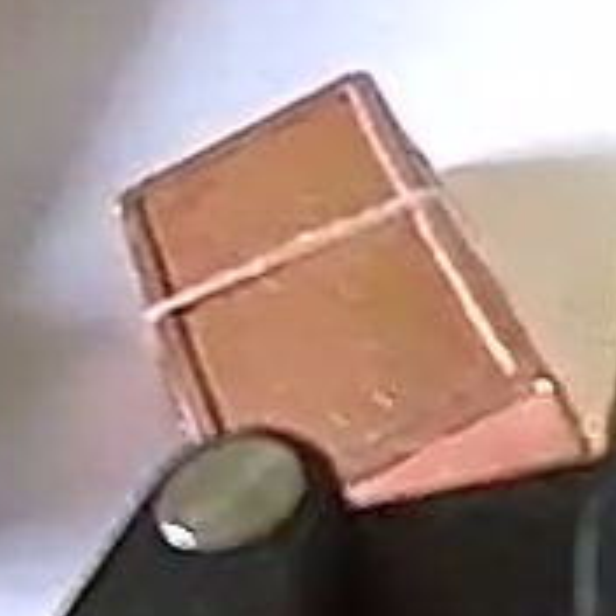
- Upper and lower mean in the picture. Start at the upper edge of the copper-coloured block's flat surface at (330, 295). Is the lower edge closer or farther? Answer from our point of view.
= Closer
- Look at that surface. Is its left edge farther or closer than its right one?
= Farther
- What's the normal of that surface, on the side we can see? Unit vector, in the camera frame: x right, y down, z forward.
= x=-0.40, y=-0.70, z=-0.60
